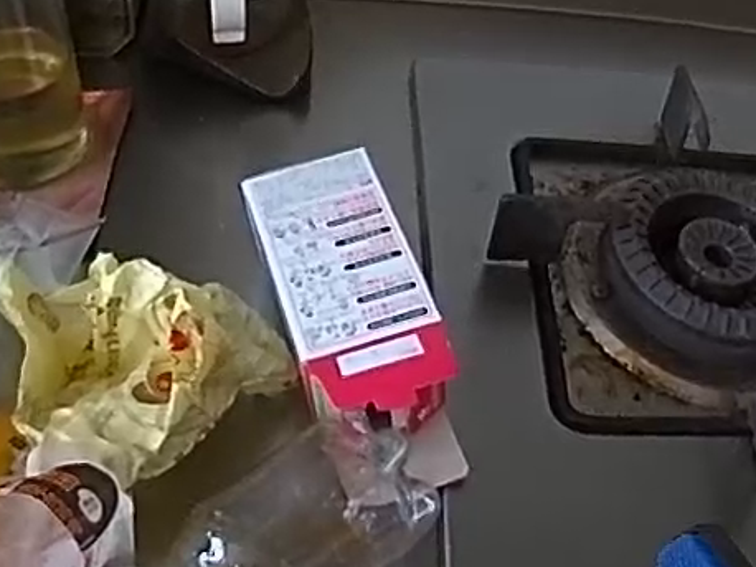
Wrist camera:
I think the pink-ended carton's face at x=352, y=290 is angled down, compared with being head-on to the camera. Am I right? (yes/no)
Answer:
no
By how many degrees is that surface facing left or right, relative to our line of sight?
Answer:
left by 8°
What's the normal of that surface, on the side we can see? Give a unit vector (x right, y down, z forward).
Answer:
(-0.09, -0.64, -0.77)
